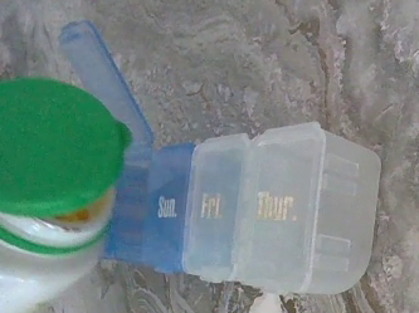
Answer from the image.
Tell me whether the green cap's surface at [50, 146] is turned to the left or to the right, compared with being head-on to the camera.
to the left
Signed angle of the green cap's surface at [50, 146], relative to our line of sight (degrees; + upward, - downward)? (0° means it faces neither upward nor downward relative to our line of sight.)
33
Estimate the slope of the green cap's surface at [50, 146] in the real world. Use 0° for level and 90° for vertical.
55°
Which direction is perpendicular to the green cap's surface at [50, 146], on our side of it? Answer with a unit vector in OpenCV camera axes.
[-0.08, -0.52, -0.85]
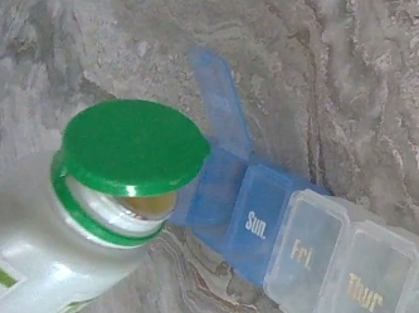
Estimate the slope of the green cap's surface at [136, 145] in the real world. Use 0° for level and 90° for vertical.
66°
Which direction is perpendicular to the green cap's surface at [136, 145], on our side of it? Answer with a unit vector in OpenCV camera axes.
[0.09, -0.67, -0.74]
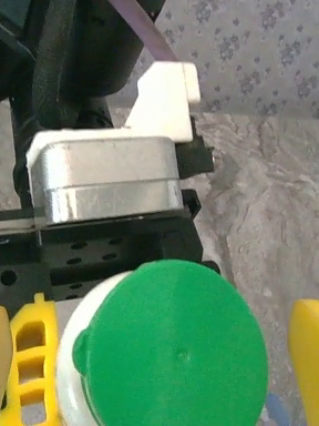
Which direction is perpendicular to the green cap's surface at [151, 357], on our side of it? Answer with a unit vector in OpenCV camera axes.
[0.25, -0.29, -0.92]
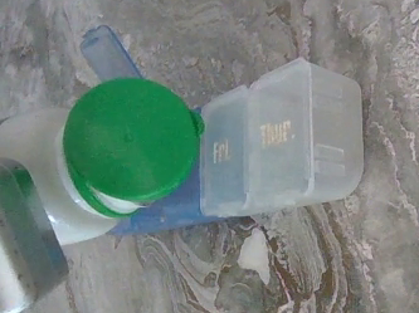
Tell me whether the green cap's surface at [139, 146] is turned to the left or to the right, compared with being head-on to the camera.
to the left
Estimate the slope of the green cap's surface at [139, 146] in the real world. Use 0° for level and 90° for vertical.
51°
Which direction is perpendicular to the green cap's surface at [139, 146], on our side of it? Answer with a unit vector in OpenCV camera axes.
[-0.18, -0.09, -0.98]
